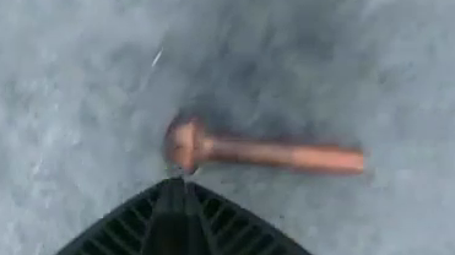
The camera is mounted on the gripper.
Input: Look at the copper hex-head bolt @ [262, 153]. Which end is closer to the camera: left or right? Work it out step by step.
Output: Ends: left [164, 143]; right [364, 164]
Axis, right to left (right, down, forward): [-0.94, -0.11, -0.32]
Result: Left.
